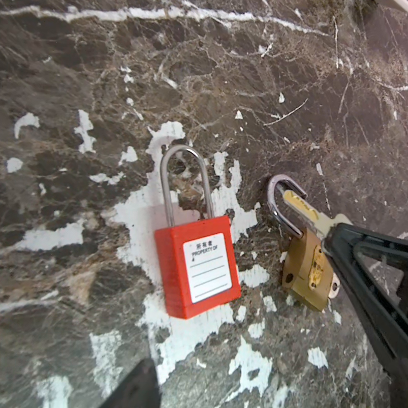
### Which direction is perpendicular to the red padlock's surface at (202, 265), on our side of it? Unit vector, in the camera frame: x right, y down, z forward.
(0.55, -0.12, -0.83)

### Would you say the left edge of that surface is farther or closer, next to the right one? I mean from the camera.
closer

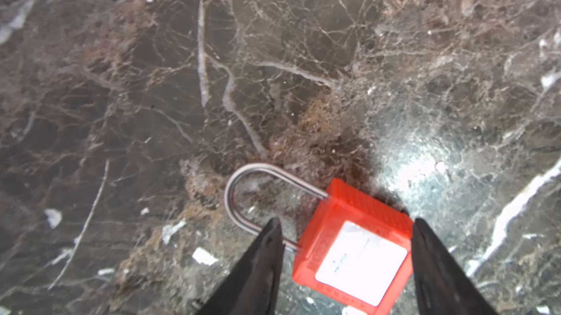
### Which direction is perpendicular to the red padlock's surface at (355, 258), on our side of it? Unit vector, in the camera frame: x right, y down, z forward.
(-0.17, 0.35, -0.92)

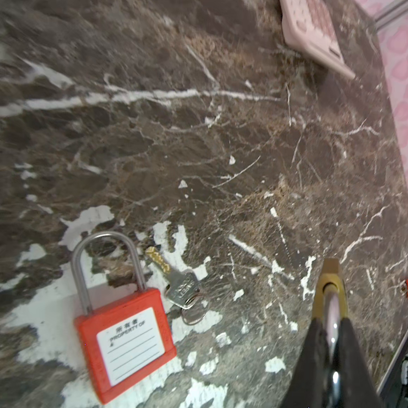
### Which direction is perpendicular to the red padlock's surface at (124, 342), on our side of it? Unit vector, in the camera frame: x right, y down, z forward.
(0.41, -0.14, -0.90)

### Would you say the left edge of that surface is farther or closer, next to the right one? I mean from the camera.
closer

